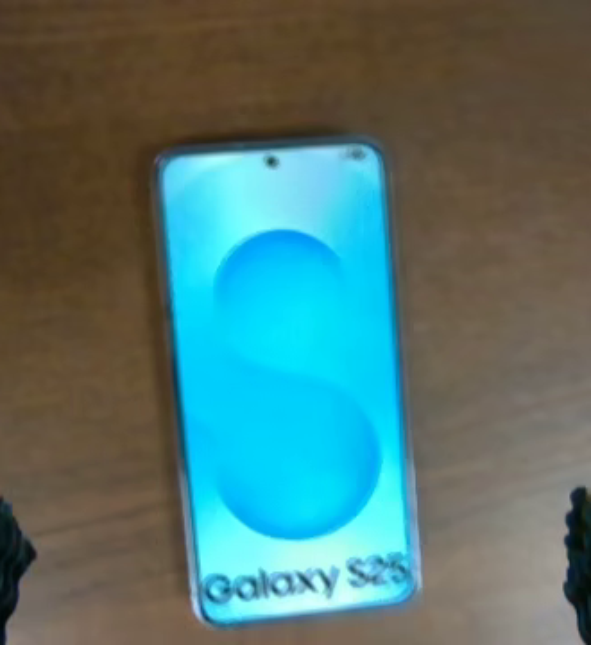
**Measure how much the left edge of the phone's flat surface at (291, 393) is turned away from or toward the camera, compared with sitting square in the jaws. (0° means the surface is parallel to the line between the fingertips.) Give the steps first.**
Normal (right, down, forward): x=0.07, y=0.04, z=-1.00
Line between the fingertips: x=1.00, y=0.01, z=-0.01
Result: 5° toward the camera

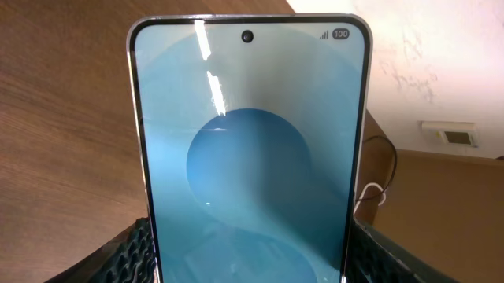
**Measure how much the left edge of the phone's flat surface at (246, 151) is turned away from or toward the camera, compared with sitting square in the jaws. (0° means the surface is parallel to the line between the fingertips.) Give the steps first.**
Normal (right, down, forward): x=-0.02, y=0.25, z=-0.97
Line between the fingertips: x=1.00, y=0.01, z=0.00
Result: 1° away from the camera

